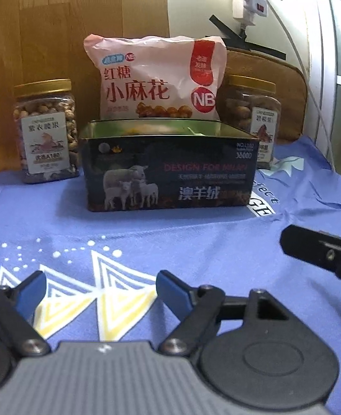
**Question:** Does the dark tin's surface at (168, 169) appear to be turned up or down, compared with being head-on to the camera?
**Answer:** down

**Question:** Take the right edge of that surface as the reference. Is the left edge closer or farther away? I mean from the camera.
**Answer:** closer

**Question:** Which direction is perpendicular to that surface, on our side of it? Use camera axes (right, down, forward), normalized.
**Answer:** x=0.22, y=0.48, z=-0.85

